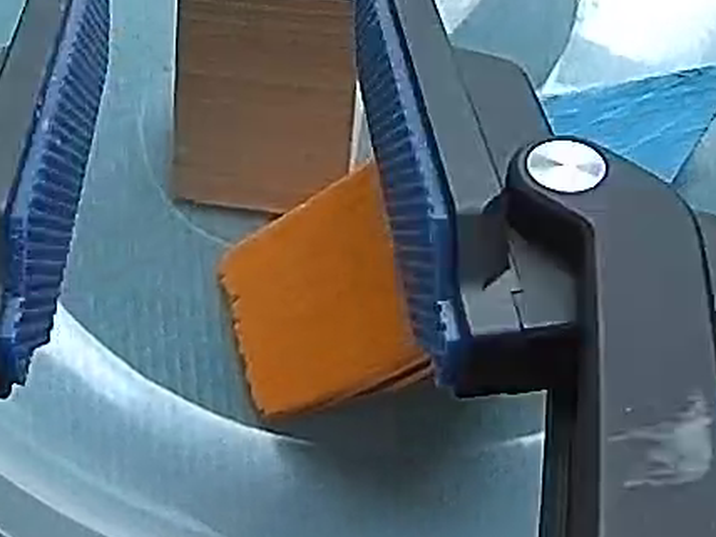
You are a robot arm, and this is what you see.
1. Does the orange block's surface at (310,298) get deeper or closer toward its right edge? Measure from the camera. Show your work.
Normal (right, down, forward): (-0.69, 0.06, -0.72)
Result: Closer
